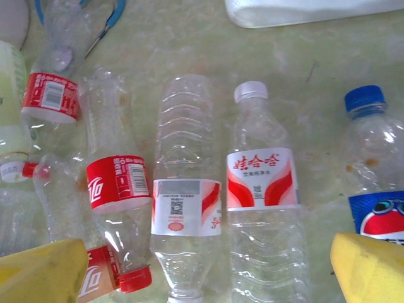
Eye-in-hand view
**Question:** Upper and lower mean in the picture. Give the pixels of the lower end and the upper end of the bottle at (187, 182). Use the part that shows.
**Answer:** (186, 302) and (188, 74)

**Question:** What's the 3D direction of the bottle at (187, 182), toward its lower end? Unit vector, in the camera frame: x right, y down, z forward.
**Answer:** (0.00, 0.98, -0.22)

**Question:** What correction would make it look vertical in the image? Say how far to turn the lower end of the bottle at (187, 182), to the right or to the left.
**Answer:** turn it 1 degree right

